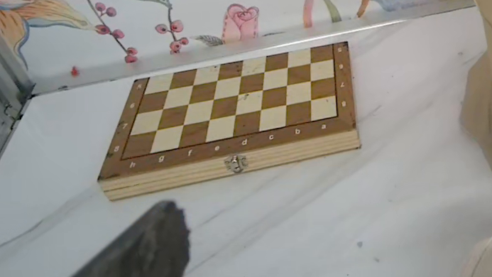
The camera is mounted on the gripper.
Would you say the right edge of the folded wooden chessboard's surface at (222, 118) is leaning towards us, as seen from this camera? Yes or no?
yes
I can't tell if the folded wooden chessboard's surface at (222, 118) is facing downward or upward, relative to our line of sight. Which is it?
upward
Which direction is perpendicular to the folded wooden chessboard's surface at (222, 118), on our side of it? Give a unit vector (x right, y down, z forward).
x=-0.27, y=-0.59, z=-0.76
